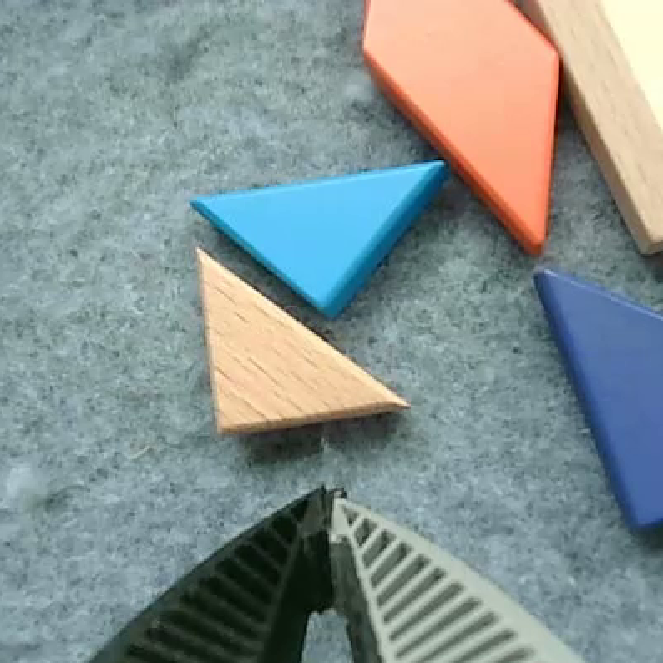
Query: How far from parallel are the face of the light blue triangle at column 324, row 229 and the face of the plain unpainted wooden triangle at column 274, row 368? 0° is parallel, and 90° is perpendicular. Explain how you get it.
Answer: Normal (right, down, forward): x=-0.22, y=-0.18, z=-0.96
Other normal: x=-0.19, y=-0.17, z=-0.97
Result: 2 deg
